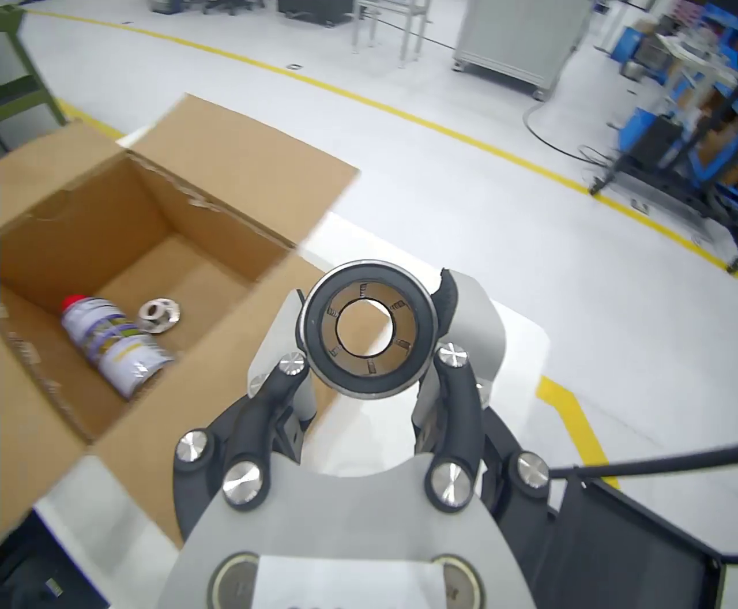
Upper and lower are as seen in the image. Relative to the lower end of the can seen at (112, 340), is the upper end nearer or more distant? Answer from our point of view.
More distant

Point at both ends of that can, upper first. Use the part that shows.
(71, 295) and (151, 381)

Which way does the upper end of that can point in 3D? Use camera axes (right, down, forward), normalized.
(-0.82, -0.53, 0.19)

